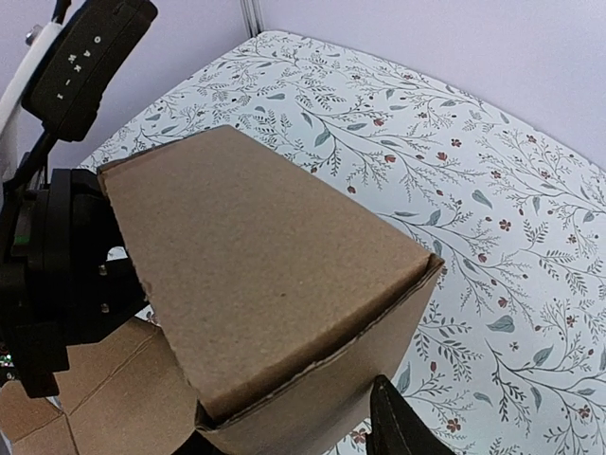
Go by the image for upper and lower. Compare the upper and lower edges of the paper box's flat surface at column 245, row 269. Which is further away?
Upper

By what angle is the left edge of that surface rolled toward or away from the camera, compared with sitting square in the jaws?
Toward by 4 deg

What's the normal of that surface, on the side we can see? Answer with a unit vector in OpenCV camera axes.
[0.04, -0.79, -0.62]

